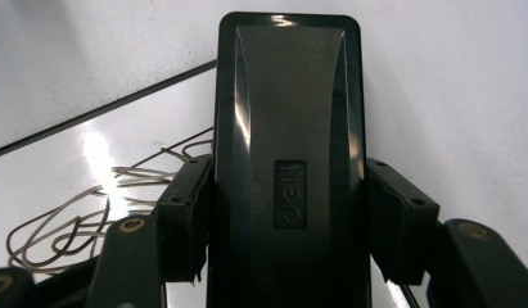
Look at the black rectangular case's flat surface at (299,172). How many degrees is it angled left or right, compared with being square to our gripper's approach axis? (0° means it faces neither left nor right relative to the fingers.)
right by 1 degree
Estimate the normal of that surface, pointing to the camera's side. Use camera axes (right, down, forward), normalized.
[0.05, -0.14, -0.99]
